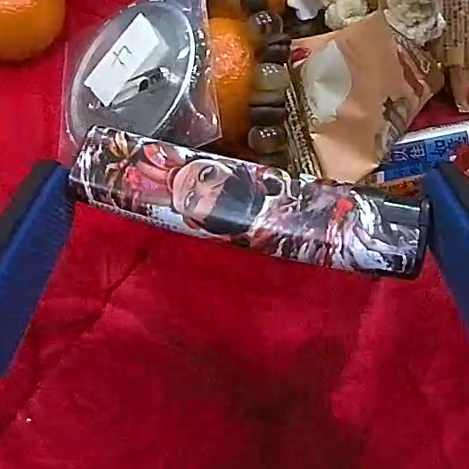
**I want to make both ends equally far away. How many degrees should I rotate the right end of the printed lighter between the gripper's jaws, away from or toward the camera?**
Turn it away from the camera by 5°

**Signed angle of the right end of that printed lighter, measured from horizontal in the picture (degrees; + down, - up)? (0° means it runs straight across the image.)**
14

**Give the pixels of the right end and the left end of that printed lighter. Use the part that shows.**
column 428, row 246 and column 74, row 154

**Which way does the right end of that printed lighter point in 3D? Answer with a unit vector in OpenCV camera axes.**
[0.96, 0.26, -0.09]

